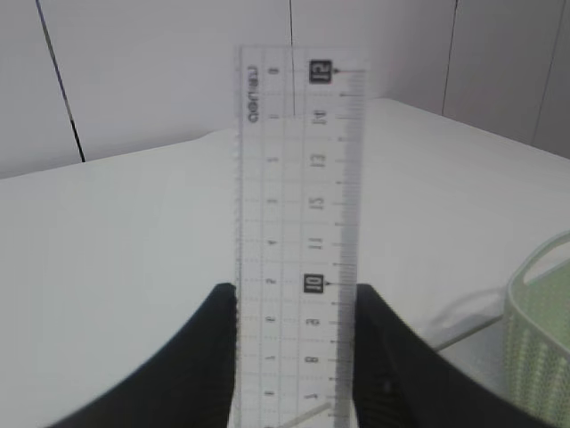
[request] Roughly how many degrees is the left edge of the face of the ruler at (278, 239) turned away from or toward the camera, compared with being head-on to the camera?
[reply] 10° away
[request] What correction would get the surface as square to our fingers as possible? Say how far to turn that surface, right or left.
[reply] Turn it 9° right
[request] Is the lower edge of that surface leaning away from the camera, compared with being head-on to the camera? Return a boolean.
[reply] True
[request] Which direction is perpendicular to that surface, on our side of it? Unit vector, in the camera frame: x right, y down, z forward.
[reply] (-0.15, 0.23, -0.96)
